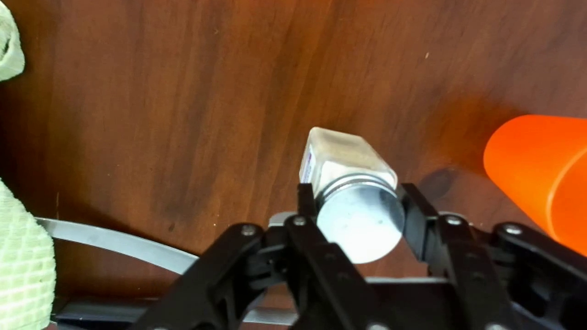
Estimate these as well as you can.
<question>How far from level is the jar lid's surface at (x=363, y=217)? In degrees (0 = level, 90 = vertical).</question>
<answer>6 deg</answer>
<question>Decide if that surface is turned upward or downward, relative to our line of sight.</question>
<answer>down</answer>
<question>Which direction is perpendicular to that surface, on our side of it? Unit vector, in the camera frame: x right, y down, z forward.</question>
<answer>(0.06, 0.26, -0.96)</answer>
